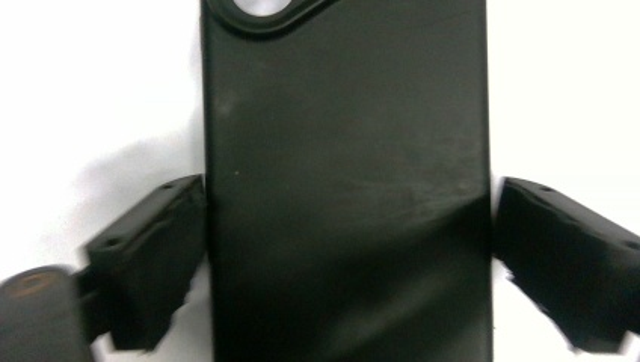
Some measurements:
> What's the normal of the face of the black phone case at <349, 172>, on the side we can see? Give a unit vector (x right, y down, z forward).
(0.01, 0.06, -1.00)
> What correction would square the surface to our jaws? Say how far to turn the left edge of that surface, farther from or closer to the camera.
Turn it 1 degree farther from the camera.
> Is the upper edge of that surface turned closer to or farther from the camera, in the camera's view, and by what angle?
2 degrees closer.
